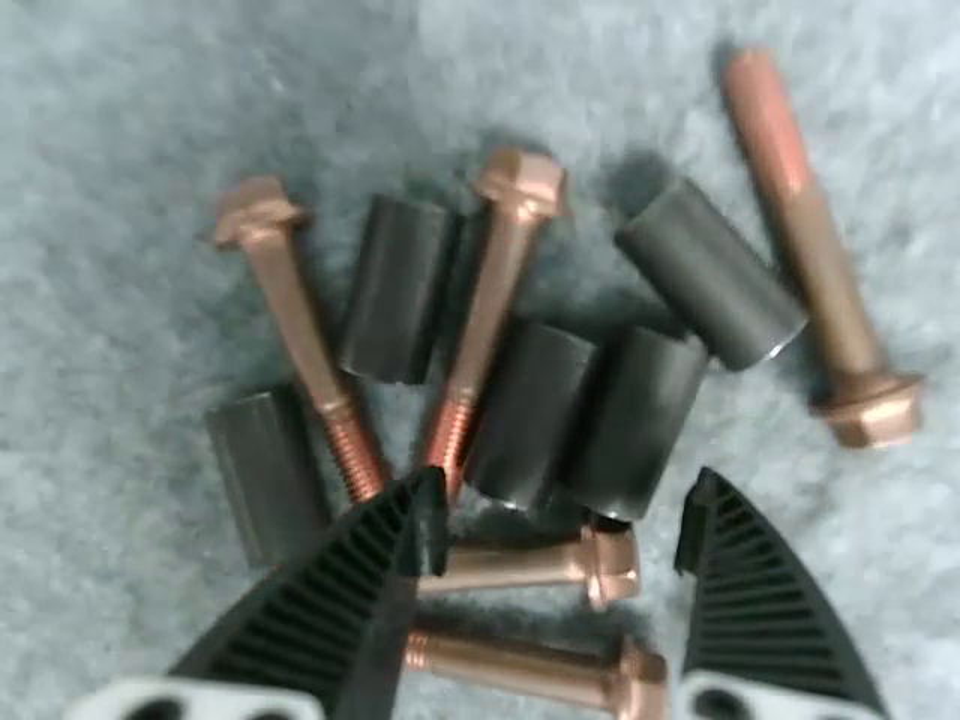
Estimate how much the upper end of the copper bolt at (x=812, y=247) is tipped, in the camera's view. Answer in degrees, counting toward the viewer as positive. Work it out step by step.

Ends: upper (x=738, y=52); lower (x=887, y=442)
Axis, lower to upper (right, down, forward): x=-0.34, y=-0.94, z=0.04
Result: -1

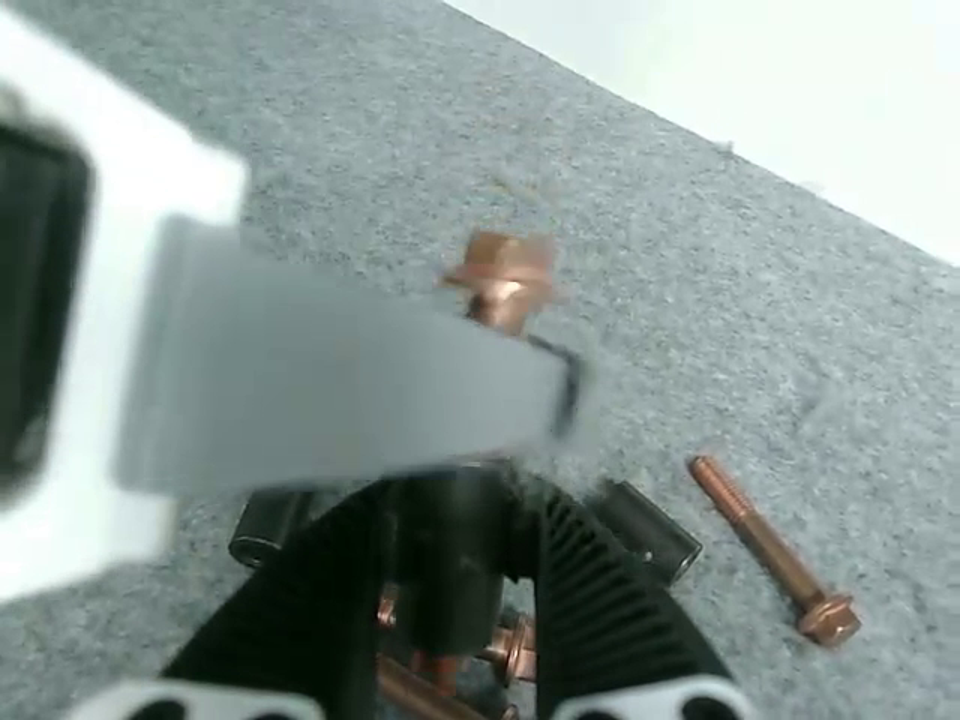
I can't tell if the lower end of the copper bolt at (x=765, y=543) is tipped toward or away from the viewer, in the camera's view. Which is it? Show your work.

Ends: lower (x=846, y=639); upper (x=694, y=459)
Axis, upper to lower (right, down, forward): x=0.38, y=0.60, z=-0.70
Result: toward the viewer

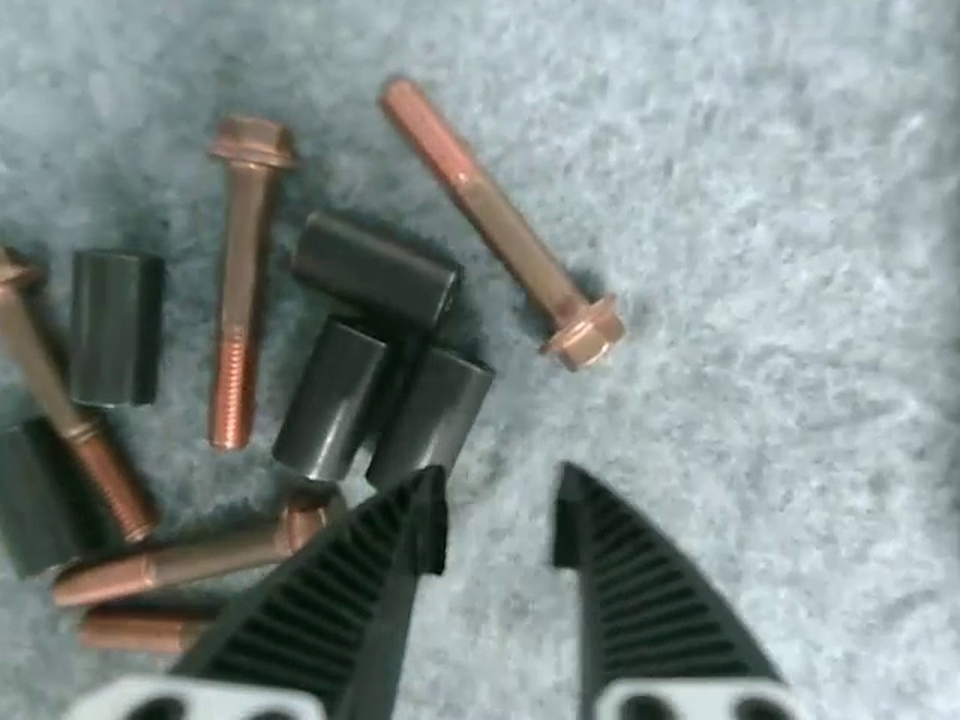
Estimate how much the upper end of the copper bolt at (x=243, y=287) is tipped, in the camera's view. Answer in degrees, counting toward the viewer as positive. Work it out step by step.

Ends: upper (x=258, y=118); lower (x=228, y=449)
Axis, lower to upper (right, down, forward): x=0.13, y=-0.99, z=-0.11
Result: 3

